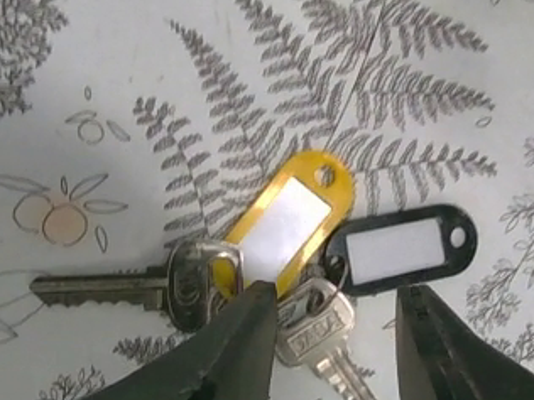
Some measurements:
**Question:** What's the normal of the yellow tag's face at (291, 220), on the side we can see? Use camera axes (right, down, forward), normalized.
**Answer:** [0.18, 0.00, -0.98]

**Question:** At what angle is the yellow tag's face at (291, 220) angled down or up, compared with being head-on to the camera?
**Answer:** 2 degrees down

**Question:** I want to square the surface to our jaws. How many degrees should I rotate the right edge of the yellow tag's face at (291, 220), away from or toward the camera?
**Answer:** Turn it 17 degrees toward the camera

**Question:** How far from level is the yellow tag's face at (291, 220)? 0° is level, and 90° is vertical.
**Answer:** 1 degree

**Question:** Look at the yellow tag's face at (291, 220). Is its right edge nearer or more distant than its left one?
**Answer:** More distant

